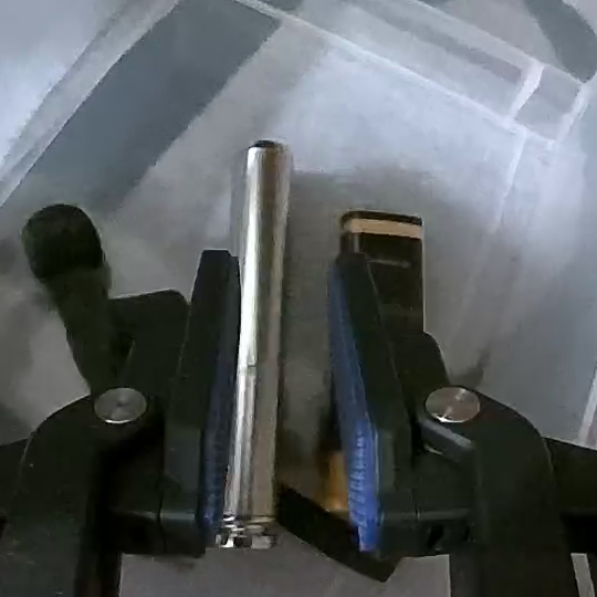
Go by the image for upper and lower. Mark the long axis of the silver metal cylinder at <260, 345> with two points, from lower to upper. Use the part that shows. <254, 548> and <266, 140>
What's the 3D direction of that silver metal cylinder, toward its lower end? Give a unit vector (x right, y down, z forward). x=-0.01, y=0.95, z=-0.31
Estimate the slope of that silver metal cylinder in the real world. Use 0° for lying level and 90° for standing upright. 0°
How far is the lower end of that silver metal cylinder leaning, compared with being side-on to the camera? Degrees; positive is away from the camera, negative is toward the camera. -15
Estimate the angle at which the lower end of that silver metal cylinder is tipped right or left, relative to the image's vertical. 2° left
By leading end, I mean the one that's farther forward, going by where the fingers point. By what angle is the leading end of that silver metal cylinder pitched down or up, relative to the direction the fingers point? 42° up
